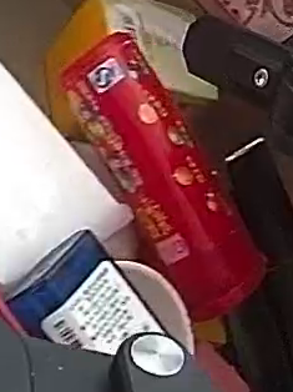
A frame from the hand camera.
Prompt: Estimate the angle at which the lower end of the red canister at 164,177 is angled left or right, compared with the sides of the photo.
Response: 27° right

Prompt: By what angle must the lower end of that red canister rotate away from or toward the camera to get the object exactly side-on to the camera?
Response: 0°

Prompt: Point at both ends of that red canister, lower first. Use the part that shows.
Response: 227,311 and 91,46

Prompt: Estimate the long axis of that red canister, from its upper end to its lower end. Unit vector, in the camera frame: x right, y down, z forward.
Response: x=0.50, y=0.87, z=0.01

